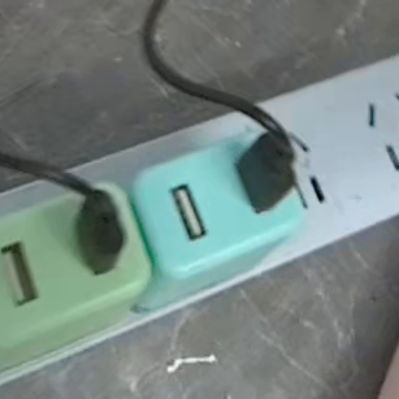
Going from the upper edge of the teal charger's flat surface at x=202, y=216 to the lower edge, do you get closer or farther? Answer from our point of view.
closer

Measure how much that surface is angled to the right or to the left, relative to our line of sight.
15° to the right

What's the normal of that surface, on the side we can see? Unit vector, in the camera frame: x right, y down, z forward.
[0.24, -0.27, -0.93]

